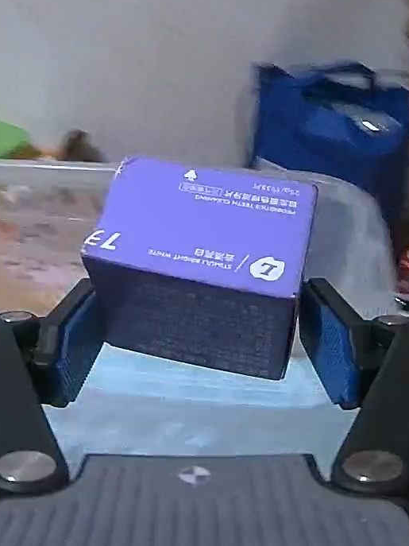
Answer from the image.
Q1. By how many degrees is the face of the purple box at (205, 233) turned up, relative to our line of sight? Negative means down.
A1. 36

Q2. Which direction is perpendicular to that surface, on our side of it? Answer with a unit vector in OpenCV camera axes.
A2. x=-0.03, y=-0.53, z=-0.85

